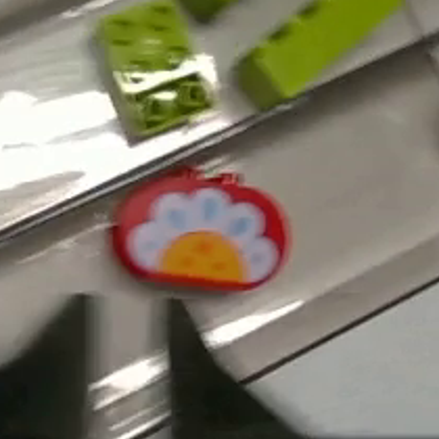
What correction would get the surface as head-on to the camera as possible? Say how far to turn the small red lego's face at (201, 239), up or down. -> turn it down by 2 degrees
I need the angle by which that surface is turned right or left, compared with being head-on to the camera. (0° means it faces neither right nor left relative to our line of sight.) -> right by 14 degrees
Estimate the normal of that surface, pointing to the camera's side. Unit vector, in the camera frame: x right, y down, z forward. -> x=0.27, y=-0.06, z=-0.96
